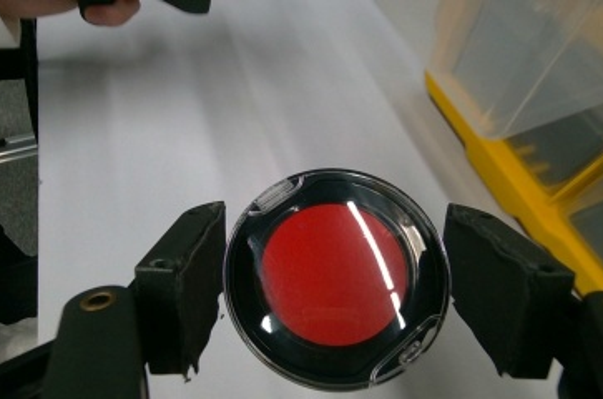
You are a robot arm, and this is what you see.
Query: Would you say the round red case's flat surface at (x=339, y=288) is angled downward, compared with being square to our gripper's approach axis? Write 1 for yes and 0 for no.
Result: 0
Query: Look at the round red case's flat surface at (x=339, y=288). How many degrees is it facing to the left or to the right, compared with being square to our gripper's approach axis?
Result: to the left by 3 degrees
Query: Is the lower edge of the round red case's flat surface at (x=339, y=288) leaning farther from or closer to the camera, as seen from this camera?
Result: closer to the camera
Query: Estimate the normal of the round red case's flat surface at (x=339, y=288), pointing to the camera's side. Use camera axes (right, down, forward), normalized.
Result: [-0.02, -0.47, -0.88]
